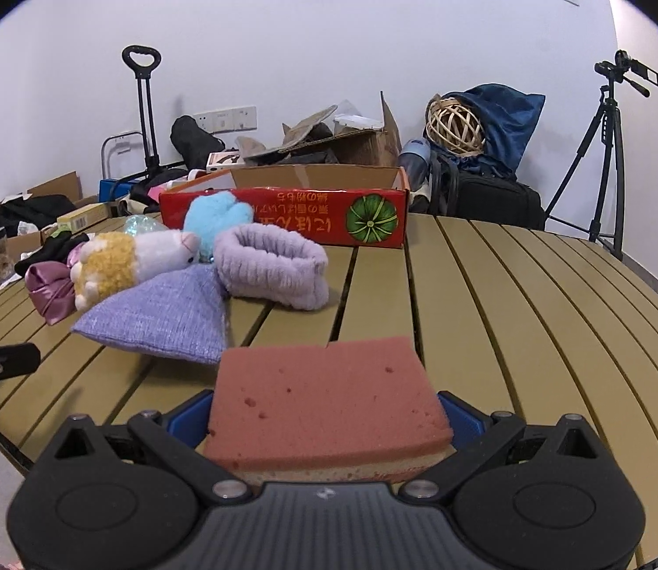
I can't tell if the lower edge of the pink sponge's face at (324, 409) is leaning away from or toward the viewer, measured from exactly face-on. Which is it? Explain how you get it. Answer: Normal (right, down, forward): x=0.02, y=-0.88, z=-0.47
Result: Toward
